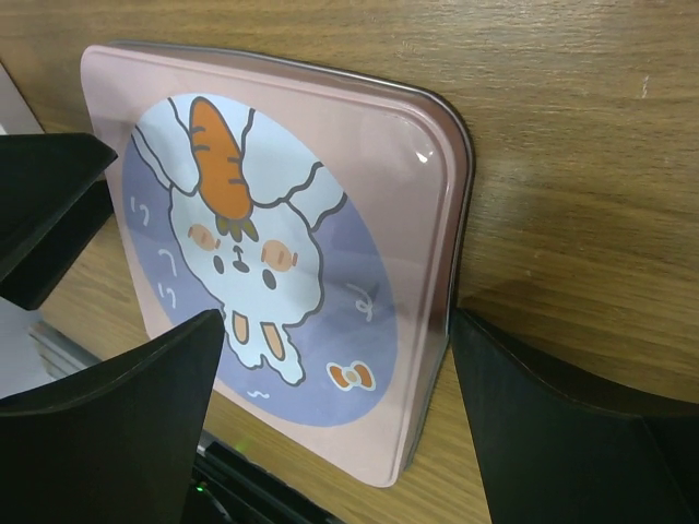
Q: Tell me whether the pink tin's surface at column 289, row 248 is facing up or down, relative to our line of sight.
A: down
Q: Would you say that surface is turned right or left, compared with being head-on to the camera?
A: left
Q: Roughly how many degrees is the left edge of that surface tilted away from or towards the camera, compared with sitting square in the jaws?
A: 32° away from the camera
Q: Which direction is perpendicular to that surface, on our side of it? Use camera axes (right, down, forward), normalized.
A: (-0.53, 0.43, -0.73)
